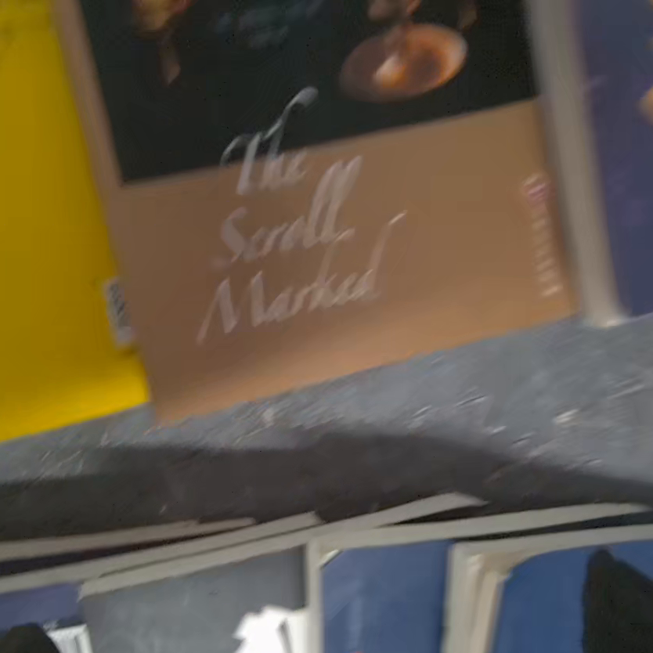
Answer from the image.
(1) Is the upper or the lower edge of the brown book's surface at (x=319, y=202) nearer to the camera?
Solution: lower
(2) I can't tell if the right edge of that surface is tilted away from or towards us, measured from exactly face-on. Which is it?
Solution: away
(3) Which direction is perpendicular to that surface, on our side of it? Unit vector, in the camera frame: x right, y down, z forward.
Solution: [0.34, -0.16, -0.93]
